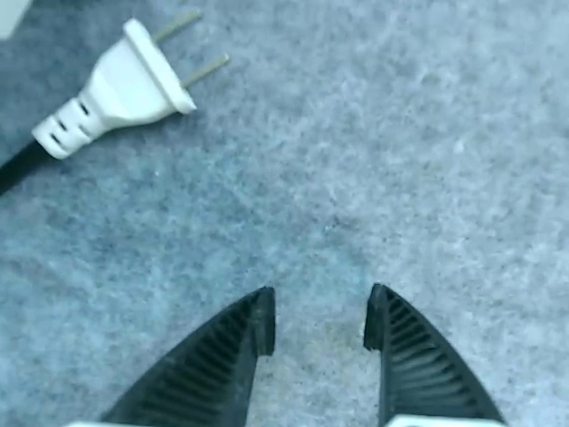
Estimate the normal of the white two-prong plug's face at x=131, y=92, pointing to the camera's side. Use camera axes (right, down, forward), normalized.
x=-0.07, y=0.22, z=-0.97
